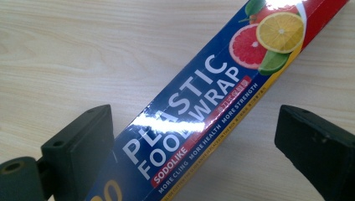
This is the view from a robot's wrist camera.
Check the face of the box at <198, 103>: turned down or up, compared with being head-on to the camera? up
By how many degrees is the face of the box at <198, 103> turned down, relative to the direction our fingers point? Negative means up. -31
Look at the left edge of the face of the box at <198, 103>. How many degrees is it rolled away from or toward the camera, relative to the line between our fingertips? away from the camera by 11°
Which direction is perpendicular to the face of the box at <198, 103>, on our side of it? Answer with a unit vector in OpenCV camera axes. (-0.18, -0.23, -0.96)
